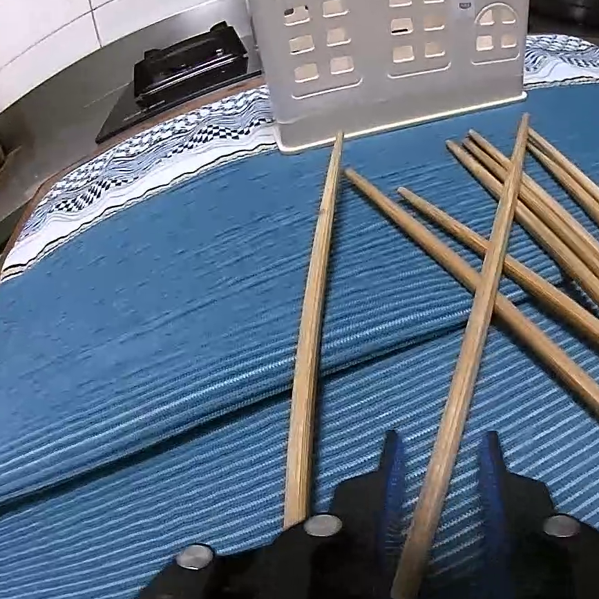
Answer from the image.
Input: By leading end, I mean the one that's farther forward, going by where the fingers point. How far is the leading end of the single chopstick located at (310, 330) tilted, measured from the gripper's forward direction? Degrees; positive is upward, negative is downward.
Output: 45
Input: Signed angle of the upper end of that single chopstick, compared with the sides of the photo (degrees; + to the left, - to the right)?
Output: -6
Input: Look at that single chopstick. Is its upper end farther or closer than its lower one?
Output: Farther
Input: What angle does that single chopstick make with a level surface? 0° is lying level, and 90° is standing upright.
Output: 6 degrees
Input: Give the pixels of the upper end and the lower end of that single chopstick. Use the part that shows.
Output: (340, 135) and (299, 528)
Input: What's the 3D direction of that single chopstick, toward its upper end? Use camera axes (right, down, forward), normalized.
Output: [0.11, -0.82, 0.56]
